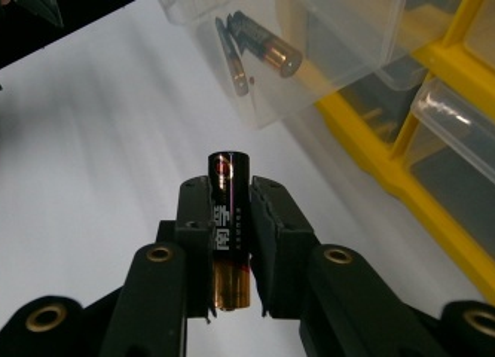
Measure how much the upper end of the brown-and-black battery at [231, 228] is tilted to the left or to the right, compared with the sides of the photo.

2 degrees left.

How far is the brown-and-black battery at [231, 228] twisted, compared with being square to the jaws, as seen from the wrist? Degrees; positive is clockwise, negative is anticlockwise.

0

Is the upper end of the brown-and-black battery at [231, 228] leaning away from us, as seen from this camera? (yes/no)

Yes.

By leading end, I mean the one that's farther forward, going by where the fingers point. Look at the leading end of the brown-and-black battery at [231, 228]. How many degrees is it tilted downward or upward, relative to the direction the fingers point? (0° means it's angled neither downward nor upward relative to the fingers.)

56 degrees up.

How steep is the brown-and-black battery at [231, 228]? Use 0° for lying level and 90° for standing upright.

12 degrees.

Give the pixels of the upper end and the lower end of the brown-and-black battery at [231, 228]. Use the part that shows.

[229, 152] and [233, 310]

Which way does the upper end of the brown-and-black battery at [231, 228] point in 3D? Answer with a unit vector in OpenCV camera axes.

[-0.04, -0.96, 0.28]

